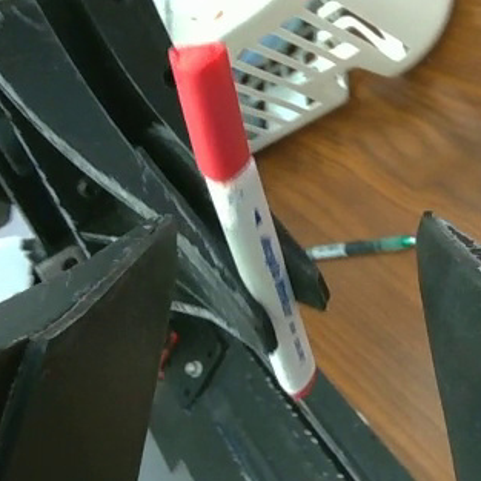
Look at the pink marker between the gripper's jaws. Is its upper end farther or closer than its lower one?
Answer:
closer
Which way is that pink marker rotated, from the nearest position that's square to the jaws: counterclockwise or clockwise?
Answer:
counterclockwise
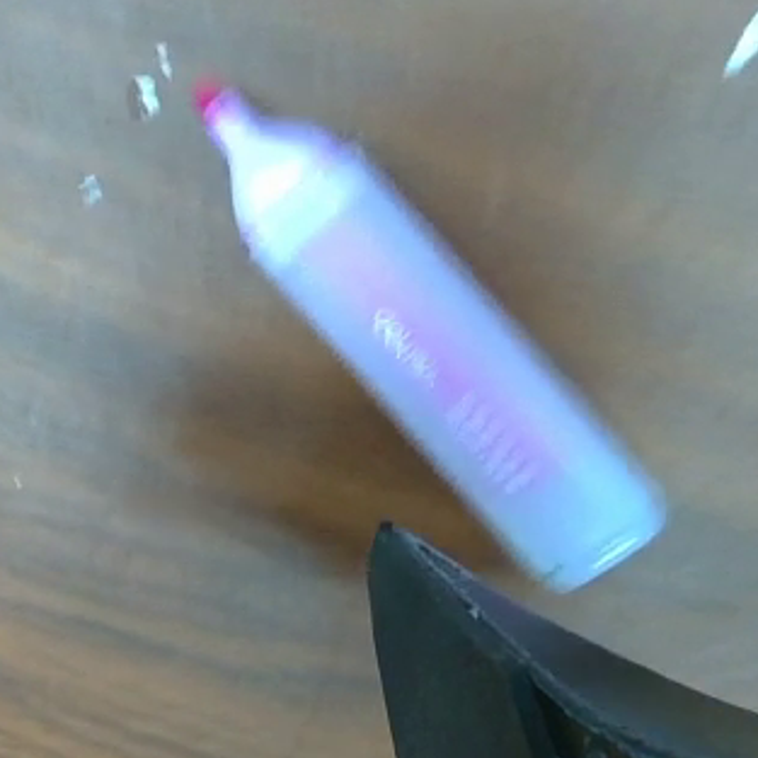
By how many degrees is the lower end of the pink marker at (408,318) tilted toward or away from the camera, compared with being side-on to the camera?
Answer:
4° toward
